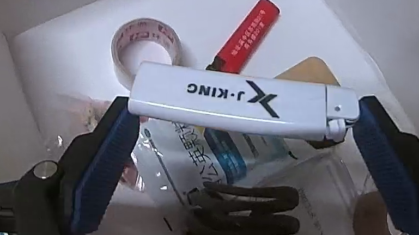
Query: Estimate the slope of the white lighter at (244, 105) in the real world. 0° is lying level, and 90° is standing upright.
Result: 11°.
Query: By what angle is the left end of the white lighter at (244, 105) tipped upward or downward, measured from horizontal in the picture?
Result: 8° up.
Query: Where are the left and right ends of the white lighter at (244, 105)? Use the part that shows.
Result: (130, 86) and (359, 116)
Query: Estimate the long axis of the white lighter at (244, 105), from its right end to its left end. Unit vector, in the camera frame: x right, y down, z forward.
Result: (-0.99, -0.15, 0.06)
